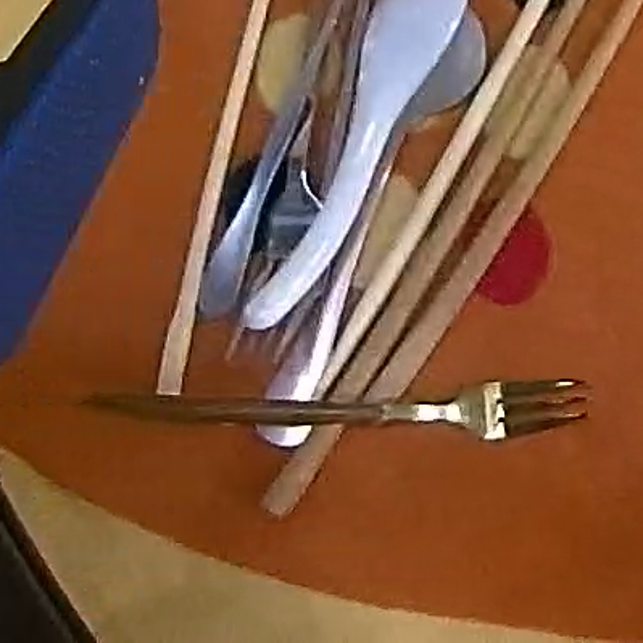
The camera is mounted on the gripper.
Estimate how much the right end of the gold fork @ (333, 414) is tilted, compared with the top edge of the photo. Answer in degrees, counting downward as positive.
0
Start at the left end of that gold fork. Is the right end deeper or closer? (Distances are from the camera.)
closer
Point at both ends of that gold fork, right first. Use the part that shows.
(588, 401) and (79, 397)
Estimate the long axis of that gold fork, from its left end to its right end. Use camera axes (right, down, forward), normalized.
x=0.96, y=-0.04, z=-0.26
